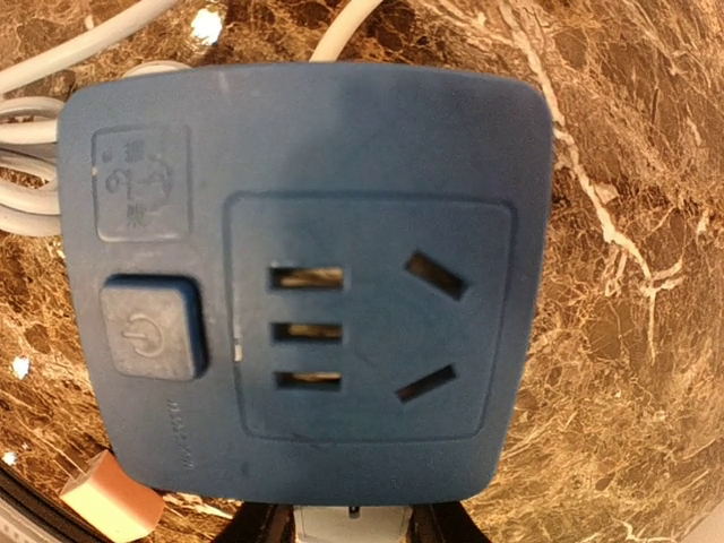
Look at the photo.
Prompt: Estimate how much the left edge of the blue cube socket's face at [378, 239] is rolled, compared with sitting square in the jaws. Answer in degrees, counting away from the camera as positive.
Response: -2

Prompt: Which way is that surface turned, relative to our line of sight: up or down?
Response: down

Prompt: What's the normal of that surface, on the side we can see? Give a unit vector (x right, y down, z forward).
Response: x=0.06, y=0.27, z=-0.96

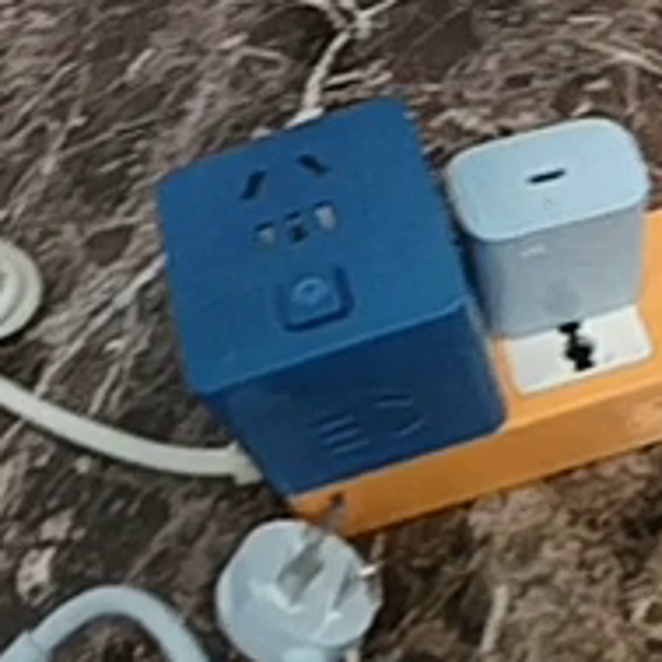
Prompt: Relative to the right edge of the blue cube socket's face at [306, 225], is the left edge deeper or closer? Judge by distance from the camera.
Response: deeper

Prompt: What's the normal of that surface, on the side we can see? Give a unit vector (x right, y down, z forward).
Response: x=-0.25, y=-0.48, z=-0.84

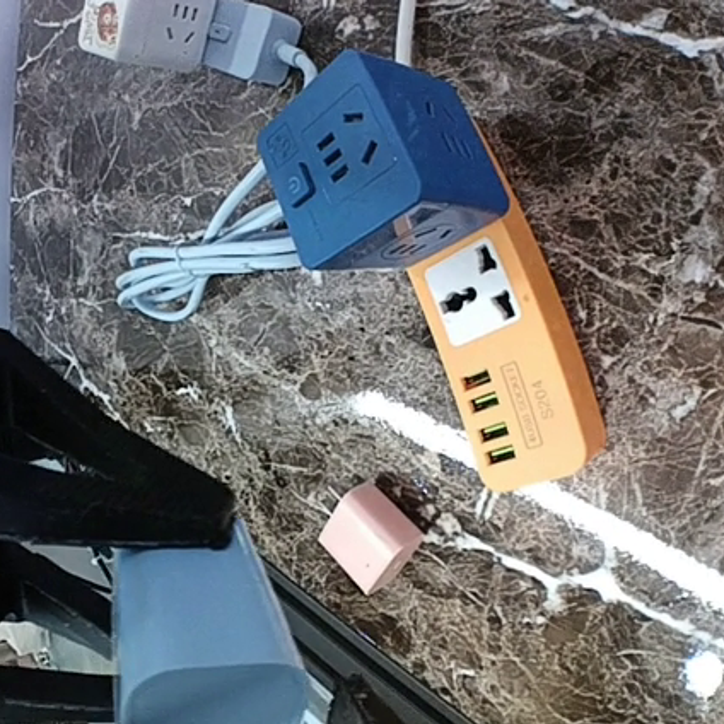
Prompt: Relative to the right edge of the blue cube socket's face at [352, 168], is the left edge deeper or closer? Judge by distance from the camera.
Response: deeper

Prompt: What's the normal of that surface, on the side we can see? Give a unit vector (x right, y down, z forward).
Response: x=-0.63, y=0.13, z=-0.76

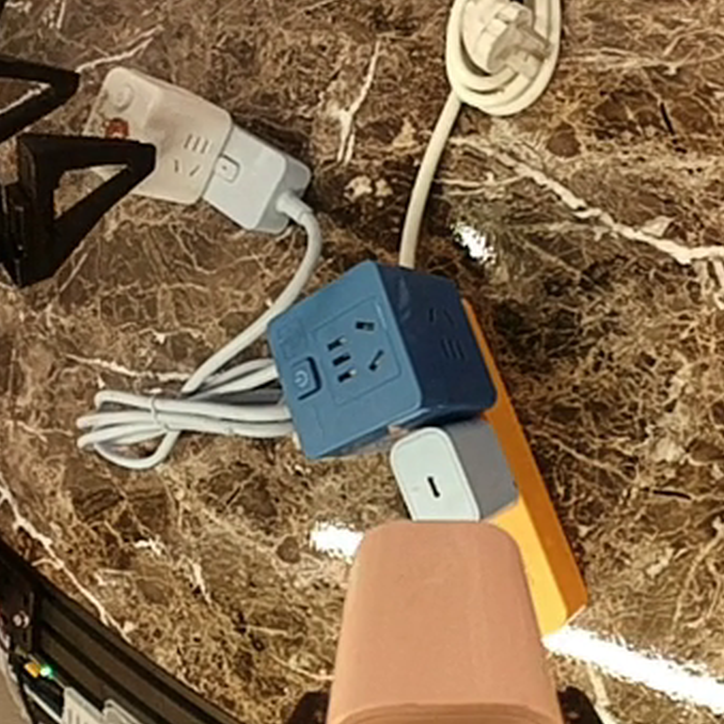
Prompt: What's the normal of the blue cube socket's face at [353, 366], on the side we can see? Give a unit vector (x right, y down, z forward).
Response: x=-0.58, y=-0.03, z=-0.81

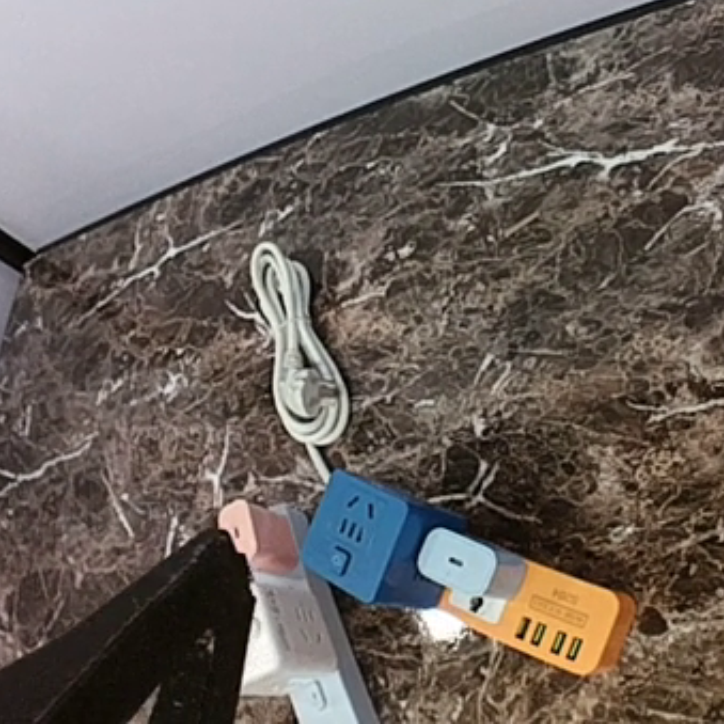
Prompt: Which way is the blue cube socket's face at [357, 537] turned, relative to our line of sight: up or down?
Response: up

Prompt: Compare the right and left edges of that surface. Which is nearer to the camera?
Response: the right edge

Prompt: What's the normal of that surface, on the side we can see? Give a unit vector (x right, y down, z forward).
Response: x=-0.60, y=-0.35, z=-0.72

